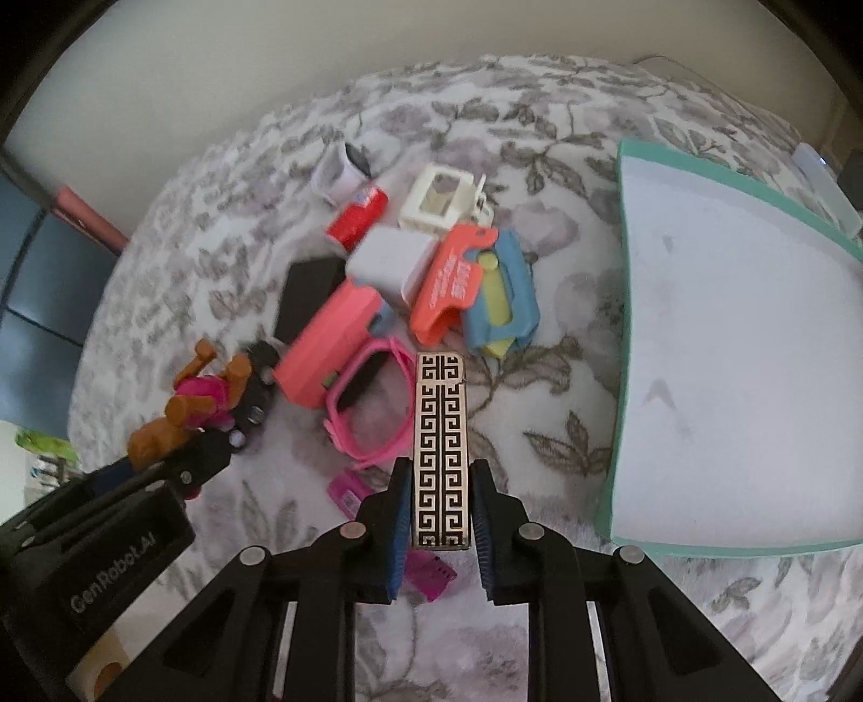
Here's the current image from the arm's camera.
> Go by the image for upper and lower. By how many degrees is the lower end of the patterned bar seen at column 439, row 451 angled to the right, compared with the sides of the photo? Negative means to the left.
-1
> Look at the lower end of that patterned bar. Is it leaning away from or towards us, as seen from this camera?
towards us
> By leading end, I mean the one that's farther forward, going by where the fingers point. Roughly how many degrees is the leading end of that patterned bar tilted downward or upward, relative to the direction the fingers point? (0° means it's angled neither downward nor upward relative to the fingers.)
41 degrees upward
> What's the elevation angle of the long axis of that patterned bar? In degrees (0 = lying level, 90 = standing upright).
17 degrees
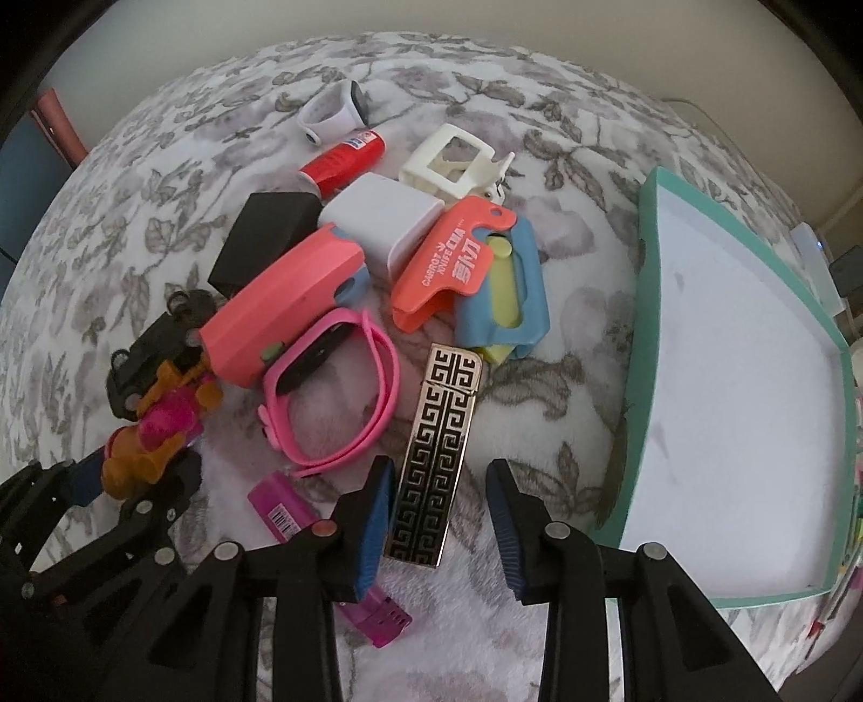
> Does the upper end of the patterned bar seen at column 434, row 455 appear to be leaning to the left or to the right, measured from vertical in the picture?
to the right
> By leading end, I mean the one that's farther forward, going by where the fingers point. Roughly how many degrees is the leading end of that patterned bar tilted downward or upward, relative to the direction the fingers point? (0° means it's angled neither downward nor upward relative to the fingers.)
60 degrees upward
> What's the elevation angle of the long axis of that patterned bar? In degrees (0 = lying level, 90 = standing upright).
0 degrees
